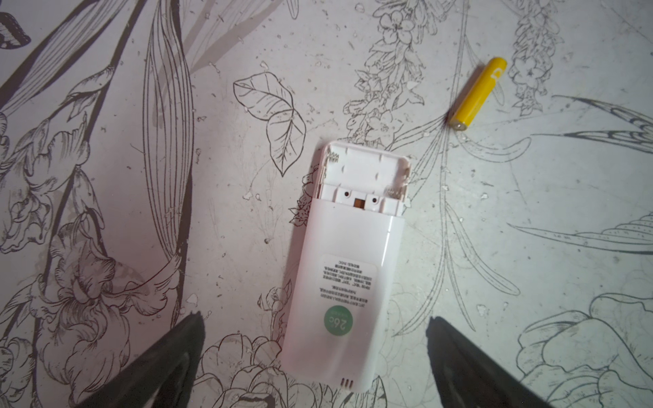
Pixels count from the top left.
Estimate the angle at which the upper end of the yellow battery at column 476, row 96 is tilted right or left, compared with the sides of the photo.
32 deg right
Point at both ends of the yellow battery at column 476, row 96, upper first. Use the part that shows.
column 500, row 57 and column 456, row 130
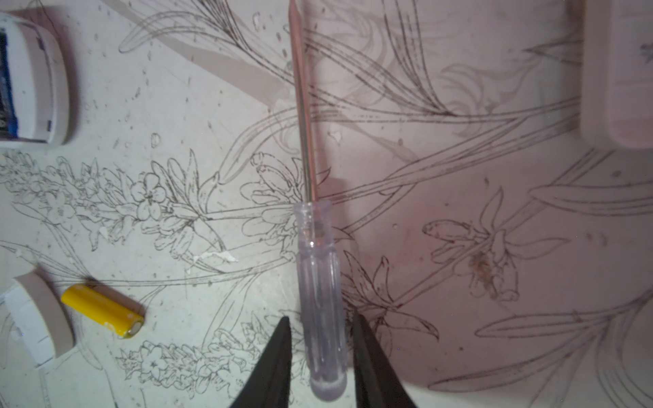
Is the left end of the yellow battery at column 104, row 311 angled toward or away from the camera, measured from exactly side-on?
away
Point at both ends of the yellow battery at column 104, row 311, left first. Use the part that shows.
column 67, row 289 and column 138, row 331
